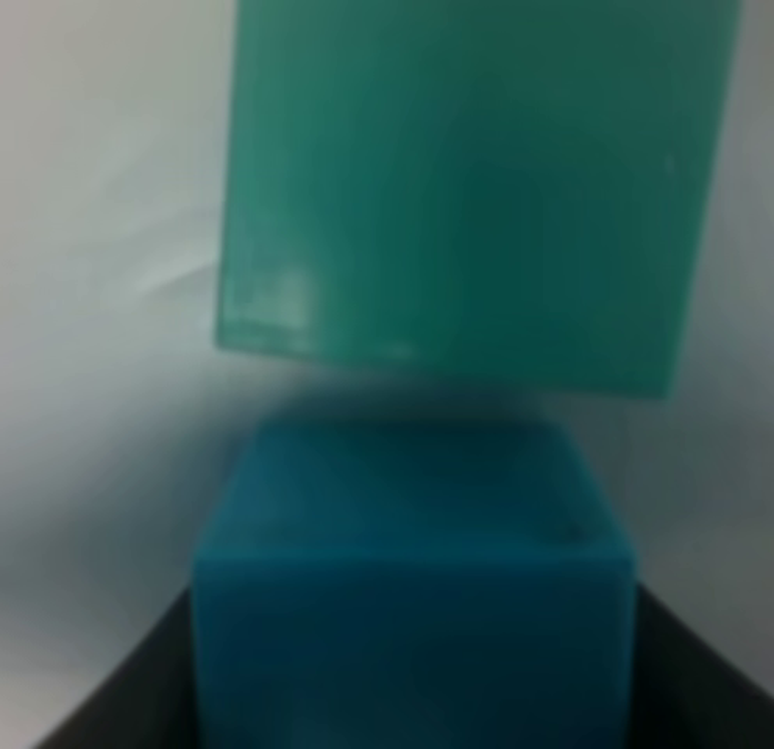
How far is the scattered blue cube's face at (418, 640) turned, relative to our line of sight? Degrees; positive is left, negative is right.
-4

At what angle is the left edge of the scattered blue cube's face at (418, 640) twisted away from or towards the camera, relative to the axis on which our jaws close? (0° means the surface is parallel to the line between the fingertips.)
away from the camera by 1 degree

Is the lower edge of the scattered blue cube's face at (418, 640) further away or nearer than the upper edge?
further away

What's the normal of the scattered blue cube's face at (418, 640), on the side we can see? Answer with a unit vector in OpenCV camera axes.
[0.03, 0.21, -0.98]

